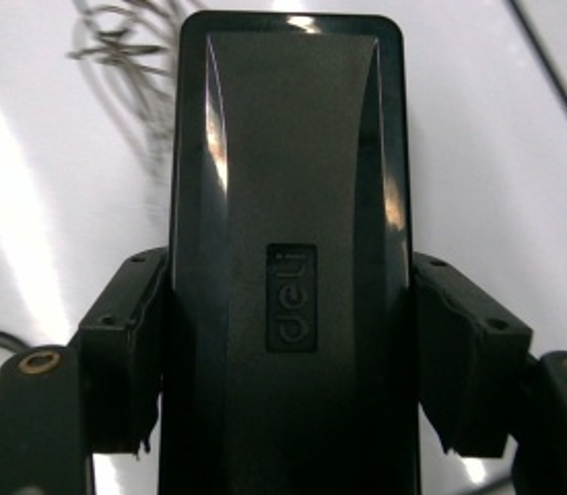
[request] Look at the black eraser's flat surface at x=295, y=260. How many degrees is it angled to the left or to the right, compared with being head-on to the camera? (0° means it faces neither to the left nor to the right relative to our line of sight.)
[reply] 6 degrees to the right
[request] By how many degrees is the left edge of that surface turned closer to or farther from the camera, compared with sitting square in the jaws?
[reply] 2 degrees farther from the camera
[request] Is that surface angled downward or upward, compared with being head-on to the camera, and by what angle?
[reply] 6 degrees upward
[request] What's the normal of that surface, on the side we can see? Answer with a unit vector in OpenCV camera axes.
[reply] [0.08, -0.14, -0.99]
